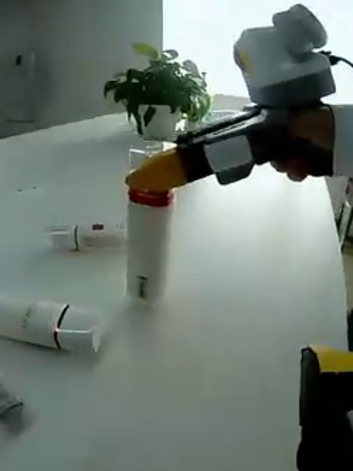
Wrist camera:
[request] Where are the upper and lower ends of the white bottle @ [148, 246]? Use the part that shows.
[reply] [151, 190] and [144, 302]
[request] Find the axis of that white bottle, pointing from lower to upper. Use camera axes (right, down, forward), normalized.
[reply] x=0.10, y=-0.86, z=-0.49
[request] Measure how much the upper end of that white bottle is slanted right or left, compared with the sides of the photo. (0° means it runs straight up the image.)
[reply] right by 4°
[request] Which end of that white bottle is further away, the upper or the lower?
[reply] lower
